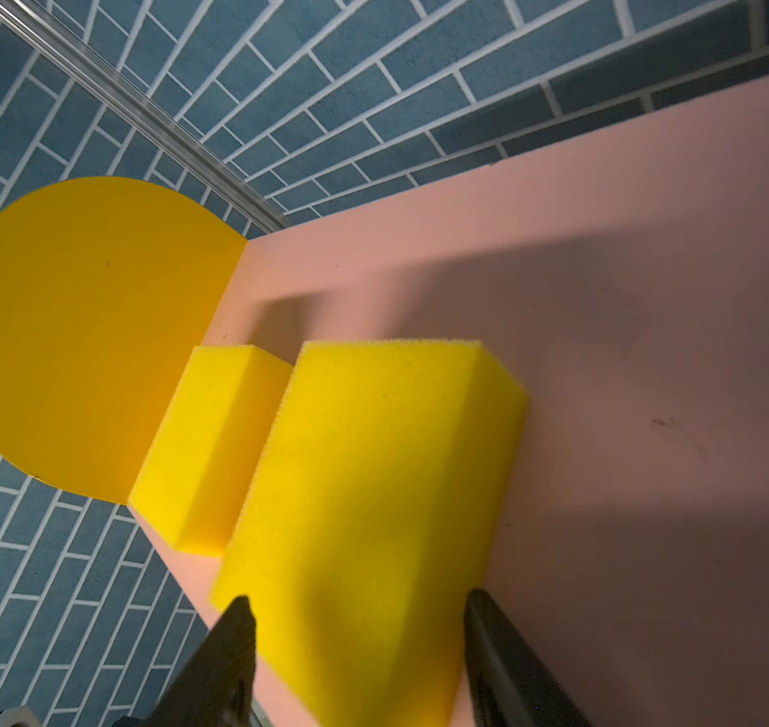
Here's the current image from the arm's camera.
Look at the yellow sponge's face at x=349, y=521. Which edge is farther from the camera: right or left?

The left edge.

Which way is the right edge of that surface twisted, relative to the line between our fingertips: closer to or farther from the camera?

Closer to the camera.

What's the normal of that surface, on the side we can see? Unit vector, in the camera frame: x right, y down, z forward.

[-0.60, -0.42, -0.68]

